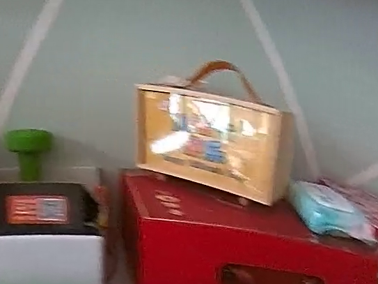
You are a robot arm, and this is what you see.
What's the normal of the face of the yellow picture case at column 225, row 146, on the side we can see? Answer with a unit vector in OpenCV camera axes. (-0.43, 0.09, -0.90)
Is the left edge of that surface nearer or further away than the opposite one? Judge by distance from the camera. further away
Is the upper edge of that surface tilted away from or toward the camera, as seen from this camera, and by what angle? toward the camera by 5 degrees
